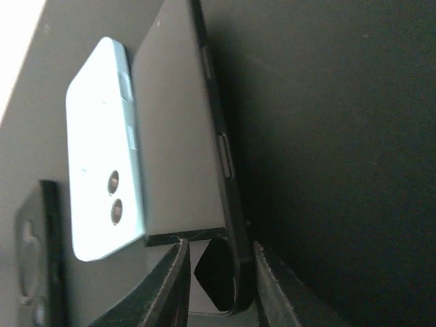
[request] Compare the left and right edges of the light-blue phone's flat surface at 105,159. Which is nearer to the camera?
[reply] the right edge
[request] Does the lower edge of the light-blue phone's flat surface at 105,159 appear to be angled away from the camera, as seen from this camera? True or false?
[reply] false
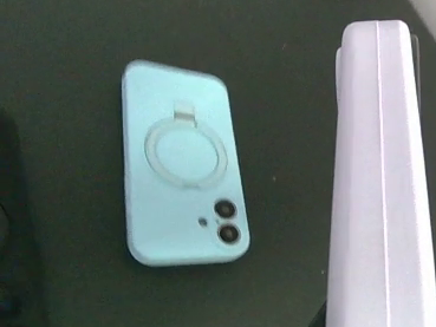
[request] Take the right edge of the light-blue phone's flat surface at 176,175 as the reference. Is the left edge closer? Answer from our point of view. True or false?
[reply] true
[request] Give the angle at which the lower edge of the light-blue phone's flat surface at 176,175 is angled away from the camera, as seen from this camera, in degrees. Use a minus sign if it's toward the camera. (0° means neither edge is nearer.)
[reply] -28
